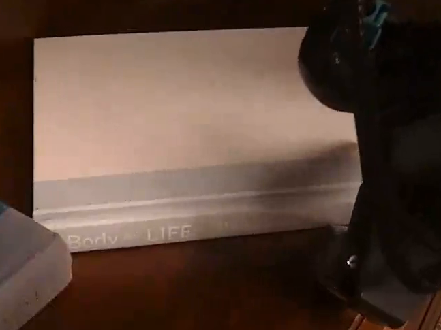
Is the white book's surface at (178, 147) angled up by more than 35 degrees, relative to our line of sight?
Yes
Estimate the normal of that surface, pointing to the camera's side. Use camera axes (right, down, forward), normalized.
[0.06, -0.79, -0.62]
